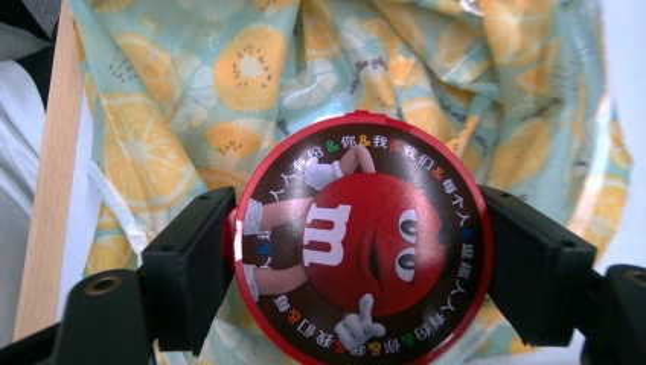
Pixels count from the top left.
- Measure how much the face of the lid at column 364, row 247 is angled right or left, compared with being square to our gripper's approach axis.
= 1° right
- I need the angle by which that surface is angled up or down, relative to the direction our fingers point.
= 21° up
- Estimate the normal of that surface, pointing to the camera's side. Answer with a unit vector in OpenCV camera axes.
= x=0.03, y=-0.06, z=-1.00
